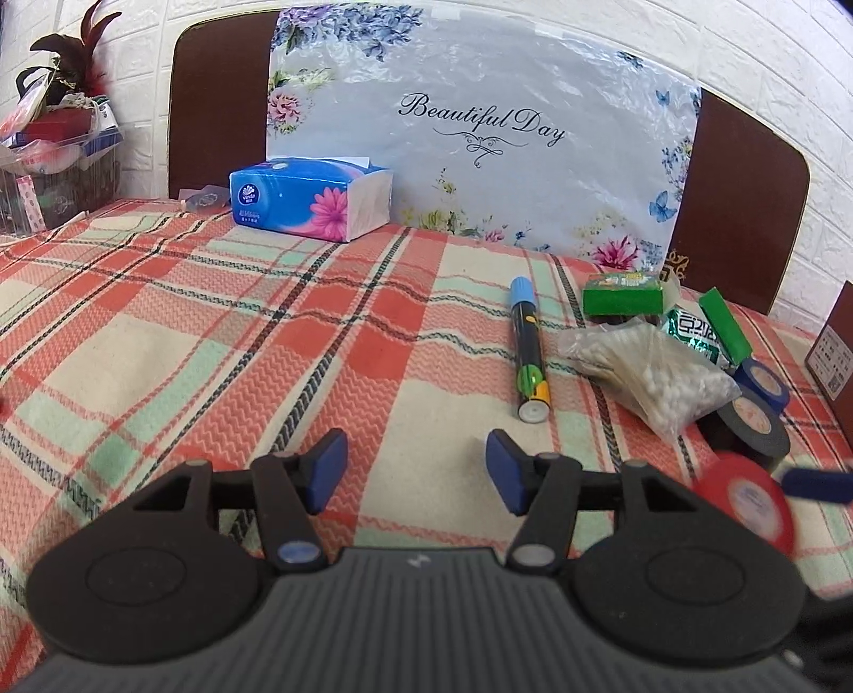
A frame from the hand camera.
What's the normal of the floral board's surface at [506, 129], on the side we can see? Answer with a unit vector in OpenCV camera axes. (-0.12, 0.50, -0.86)
